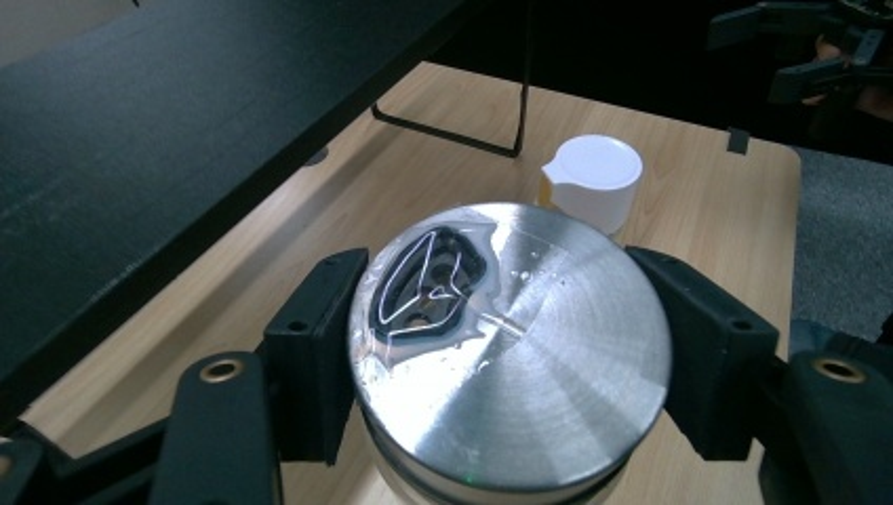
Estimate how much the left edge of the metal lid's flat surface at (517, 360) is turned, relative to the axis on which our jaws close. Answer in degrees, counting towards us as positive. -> -1
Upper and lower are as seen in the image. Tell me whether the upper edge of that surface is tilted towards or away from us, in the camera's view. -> away
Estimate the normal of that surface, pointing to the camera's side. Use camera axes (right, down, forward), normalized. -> [-0.02, -0.62, -0.78]
